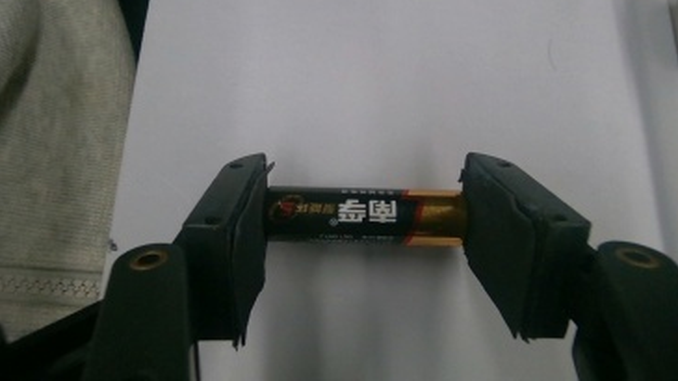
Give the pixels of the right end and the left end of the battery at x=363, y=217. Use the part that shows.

x=465, y=220 and x=265, y=213

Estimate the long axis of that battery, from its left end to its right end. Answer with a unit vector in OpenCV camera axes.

(1.00, 0.03, 0.02)

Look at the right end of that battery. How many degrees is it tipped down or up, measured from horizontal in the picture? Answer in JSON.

{"direction": "down", "degrees": 2}

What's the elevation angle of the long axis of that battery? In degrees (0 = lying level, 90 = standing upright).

0 degrees

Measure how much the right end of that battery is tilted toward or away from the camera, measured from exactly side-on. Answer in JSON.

{"direction": "away", "degrees": 5}

